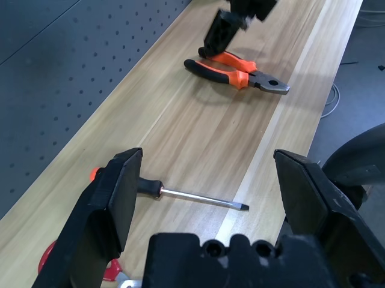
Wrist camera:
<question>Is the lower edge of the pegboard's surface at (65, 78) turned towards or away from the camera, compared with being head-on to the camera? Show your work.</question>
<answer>Normal (right, down, forward): [0.86, 0.34, -0.37]
Result: away</answer>
